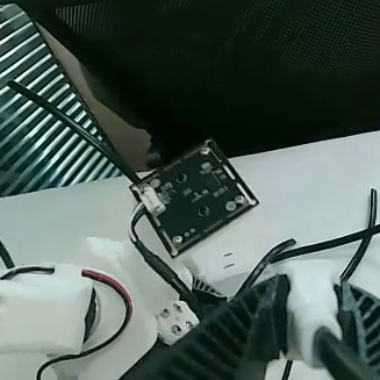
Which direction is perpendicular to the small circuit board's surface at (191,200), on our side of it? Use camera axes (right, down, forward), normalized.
(-0.45, -0.28, -0.85)
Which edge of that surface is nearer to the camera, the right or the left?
right
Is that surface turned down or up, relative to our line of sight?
up
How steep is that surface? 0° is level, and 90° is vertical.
36°
